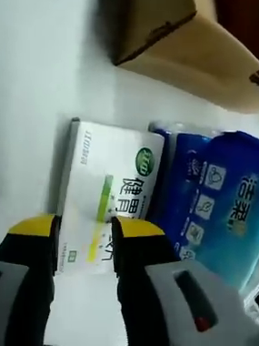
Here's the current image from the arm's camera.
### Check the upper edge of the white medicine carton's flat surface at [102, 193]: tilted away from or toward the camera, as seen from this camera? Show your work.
Normal (right, down, forward): (0.47, 0.22, -0.86)
Result: Toward the camera.

